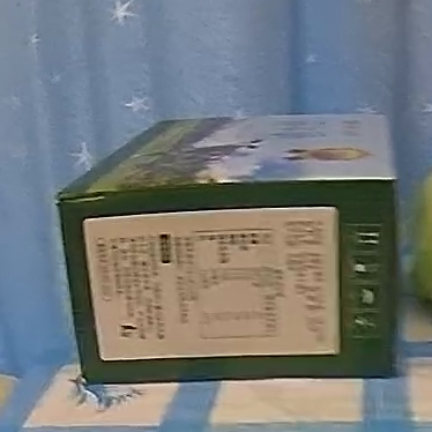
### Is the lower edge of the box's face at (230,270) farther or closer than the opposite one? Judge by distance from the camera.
farther

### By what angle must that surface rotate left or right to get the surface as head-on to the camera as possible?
turn it right by 9°

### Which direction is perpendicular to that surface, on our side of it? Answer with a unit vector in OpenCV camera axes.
(-0.16, 0.22, -0.96)

